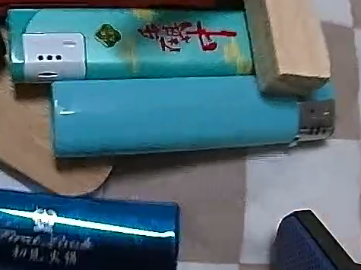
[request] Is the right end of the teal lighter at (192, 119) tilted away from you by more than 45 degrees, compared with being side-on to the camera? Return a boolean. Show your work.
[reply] Ends: right (334, 120); left (49, 116)
Axis, left to right (right, down, forward): [0.96, 0.01, 0.29]
Result: False
